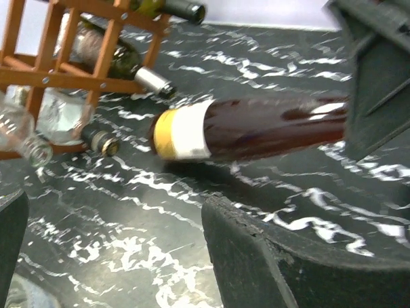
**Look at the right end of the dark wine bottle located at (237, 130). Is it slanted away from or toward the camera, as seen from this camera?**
Toward

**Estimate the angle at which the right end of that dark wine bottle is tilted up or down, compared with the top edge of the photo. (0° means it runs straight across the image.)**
Up by 5 degrees

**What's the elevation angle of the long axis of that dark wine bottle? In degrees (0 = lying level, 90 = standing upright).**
18 degrees

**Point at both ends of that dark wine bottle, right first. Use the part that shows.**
(347, 121) and (148, 138)

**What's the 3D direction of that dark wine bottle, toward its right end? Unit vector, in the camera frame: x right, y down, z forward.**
x=0.91, y=-0.03, z=-0.41

